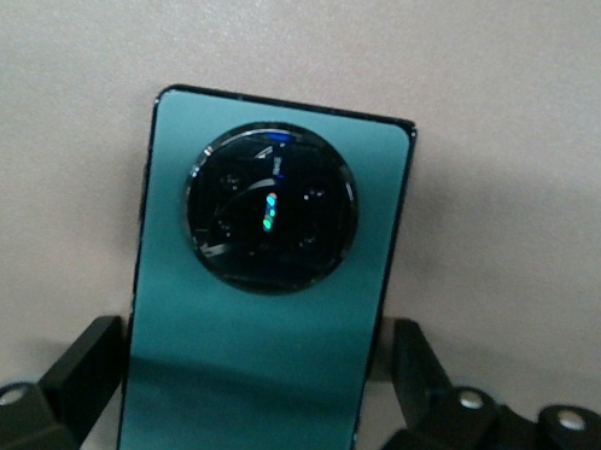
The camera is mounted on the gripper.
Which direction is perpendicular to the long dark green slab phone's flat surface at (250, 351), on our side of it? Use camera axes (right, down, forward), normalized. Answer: (0.00, 0.26, -0.96)
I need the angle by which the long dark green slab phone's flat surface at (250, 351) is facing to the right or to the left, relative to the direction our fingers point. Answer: to the left by 1 deg
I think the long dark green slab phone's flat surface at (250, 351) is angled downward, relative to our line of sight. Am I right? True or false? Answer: true
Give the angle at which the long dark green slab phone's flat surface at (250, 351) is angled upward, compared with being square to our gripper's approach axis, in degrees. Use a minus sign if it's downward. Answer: -1
